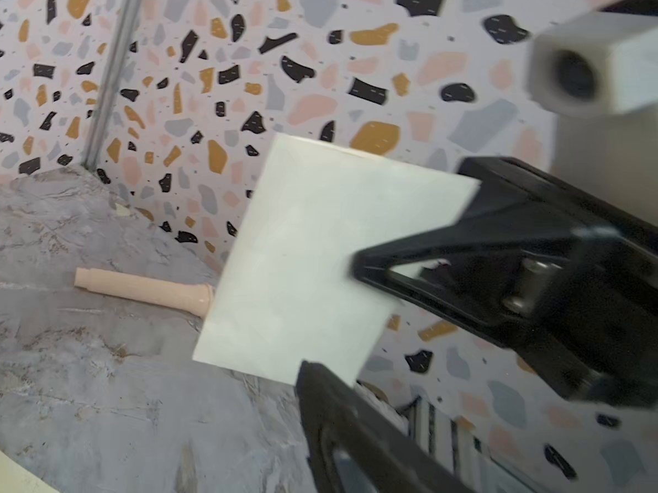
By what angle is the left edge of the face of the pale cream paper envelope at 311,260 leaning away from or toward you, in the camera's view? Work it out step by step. Normal (right, down, forward): x=0.35, y=0.49, z=-0.80
Result: Toward me by 22 deg.
